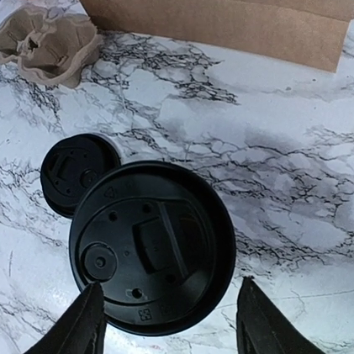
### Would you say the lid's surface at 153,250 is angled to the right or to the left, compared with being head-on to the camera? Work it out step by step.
Normal (right, down, forward): (-0.18, -0.07, -0.98)
Result: To the left

